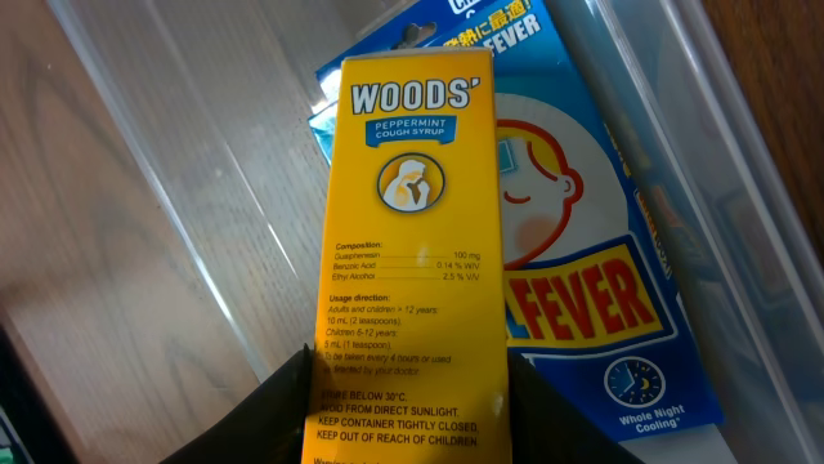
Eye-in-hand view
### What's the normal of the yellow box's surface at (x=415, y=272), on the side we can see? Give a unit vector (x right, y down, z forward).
(-0.13, -0.31, -0.94)

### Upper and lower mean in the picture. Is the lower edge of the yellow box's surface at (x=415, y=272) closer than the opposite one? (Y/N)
Y

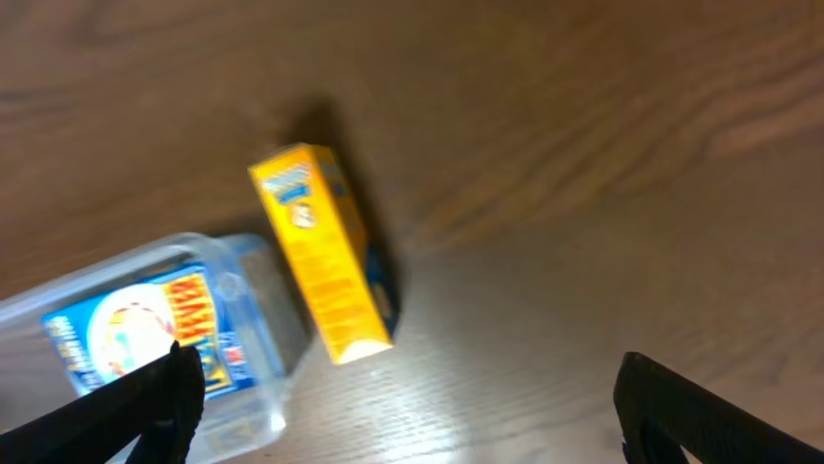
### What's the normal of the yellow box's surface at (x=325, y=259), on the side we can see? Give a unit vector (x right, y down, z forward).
(-0.07, 0.12, -0.99)

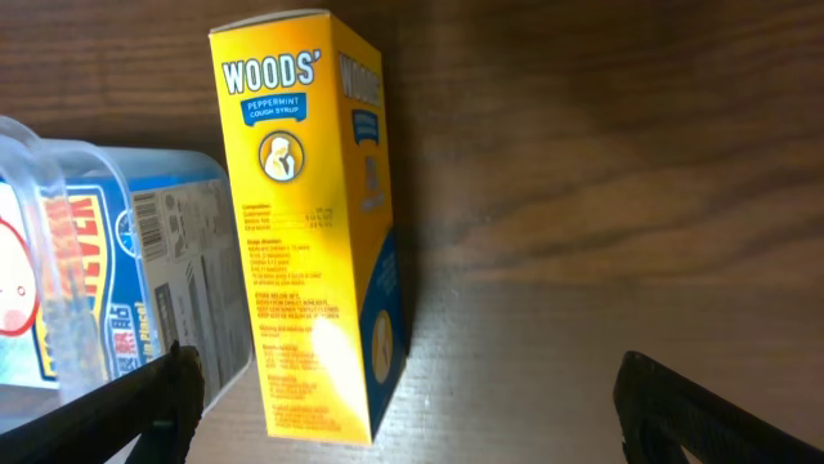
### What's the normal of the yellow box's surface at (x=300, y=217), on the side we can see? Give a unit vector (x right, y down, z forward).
(-0.17, 0.18, -0.97)

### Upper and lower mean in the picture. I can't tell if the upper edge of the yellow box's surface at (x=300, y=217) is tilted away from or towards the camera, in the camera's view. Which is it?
Towards

